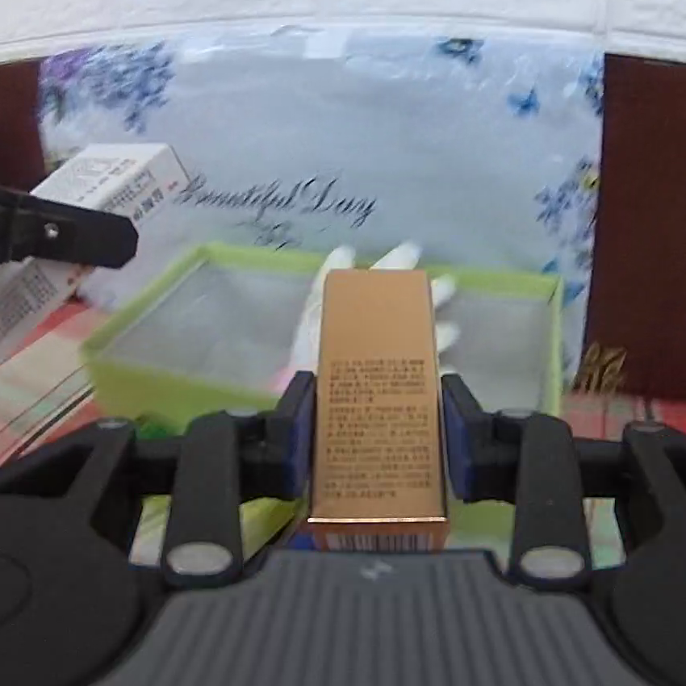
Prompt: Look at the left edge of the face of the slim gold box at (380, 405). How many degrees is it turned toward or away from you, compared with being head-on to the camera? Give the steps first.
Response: Normal (right, down, forward): (-0.05, -0.65, -0.75)
Result: 1° away from me

